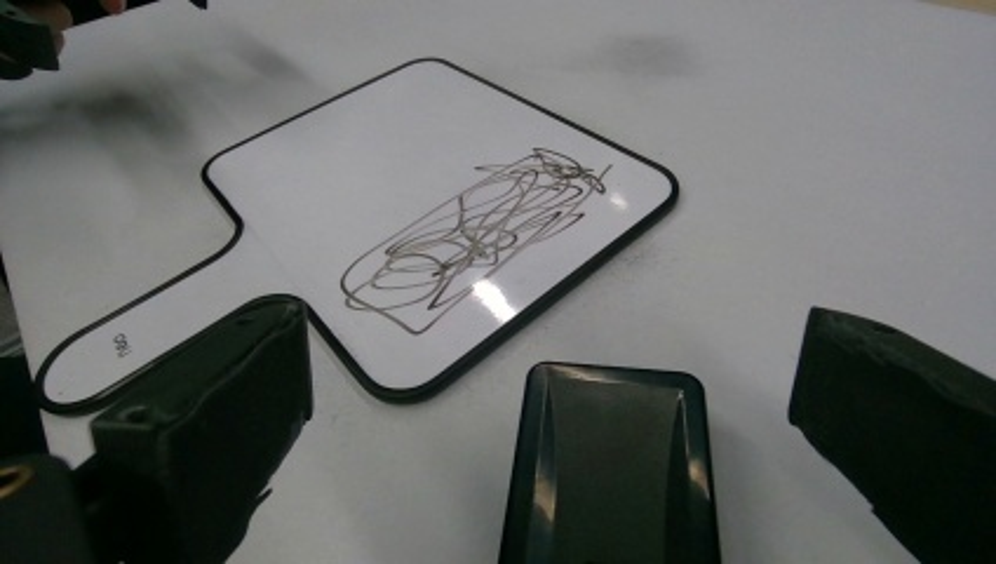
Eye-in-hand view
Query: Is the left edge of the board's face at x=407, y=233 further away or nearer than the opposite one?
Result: Further away.
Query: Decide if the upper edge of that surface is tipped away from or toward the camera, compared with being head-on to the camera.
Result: Away.
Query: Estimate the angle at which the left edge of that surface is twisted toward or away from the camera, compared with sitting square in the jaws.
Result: 7° away.
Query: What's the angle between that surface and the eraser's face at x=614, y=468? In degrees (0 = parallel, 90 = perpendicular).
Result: 1°.
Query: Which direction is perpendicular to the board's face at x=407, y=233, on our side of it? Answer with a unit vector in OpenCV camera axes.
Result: x=-0.12, y=-0.65, z=-0.75
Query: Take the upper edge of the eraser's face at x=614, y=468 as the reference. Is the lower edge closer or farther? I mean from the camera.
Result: Closer.
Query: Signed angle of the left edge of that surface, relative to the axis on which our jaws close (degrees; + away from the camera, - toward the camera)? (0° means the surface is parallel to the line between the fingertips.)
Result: 8
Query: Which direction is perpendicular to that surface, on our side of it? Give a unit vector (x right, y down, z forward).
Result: x=-0.13, y=-0.65, z=-0.75
